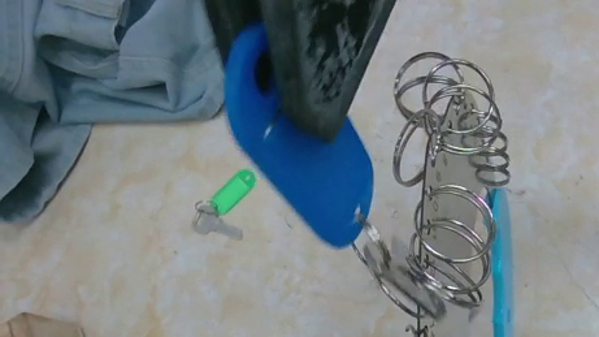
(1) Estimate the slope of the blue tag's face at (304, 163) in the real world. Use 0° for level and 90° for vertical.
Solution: 85°
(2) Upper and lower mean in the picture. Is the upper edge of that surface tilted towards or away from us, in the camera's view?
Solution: towards us
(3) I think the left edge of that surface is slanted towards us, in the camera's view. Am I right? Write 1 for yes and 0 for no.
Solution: 1
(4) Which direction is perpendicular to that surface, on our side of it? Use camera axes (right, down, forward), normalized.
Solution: x=0.75, y=0.17, z=-0.64
